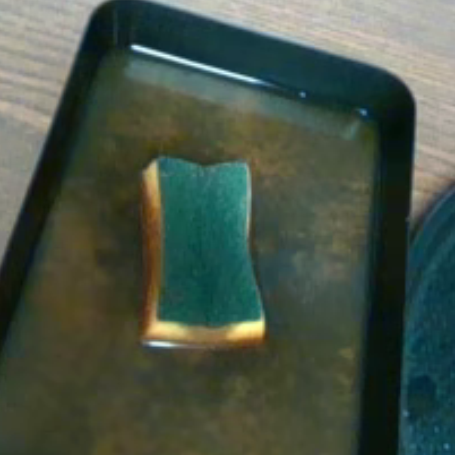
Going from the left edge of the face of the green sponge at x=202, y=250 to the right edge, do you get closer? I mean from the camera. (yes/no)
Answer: no
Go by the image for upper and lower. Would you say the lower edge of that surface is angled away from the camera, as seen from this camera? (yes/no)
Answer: no
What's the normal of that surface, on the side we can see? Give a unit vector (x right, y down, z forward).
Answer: [0.18, -0.47, -0.86]
